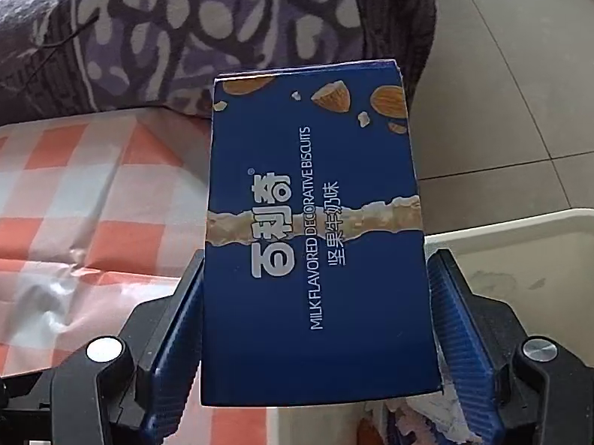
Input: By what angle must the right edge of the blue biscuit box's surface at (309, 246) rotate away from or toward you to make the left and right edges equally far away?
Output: turn it 3 deg away from me
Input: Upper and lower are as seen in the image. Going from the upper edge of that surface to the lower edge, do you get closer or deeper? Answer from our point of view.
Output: closer
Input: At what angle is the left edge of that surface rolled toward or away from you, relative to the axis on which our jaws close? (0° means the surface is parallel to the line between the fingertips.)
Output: 1 deg away
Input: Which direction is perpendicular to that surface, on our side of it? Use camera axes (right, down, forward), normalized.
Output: [-0.07, -0.38, -0.92]
